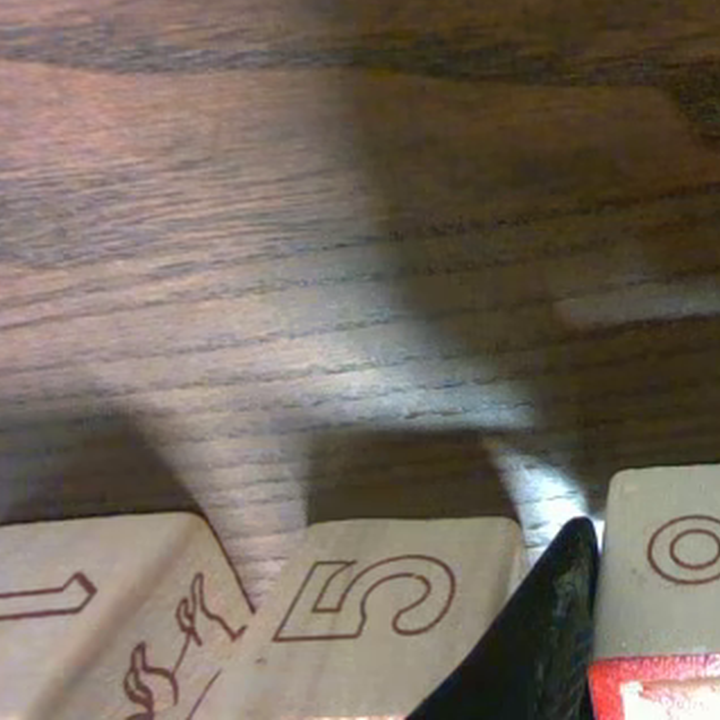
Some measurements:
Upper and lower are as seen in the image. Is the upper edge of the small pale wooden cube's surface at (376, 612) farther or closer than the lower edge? farther
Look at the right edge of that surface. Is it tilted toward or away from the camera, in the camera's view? toward
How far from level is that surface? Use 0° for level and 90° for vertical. 81°
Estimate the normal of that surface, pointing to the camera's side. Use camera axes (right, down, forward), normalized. [-0.25, -0.79, -0.57]
